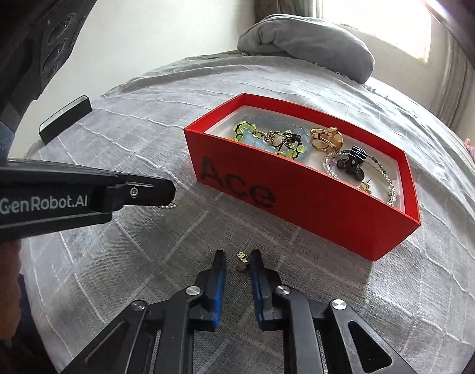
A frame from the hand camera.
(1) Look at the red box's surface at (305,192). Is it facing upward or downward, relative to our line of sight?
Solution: Downward
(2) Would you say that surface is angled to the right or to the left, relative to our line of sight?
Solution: To the left
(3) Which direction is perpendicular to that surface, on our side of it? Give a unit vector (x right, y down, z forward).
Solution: (-0.52, 0.64, -0.57)
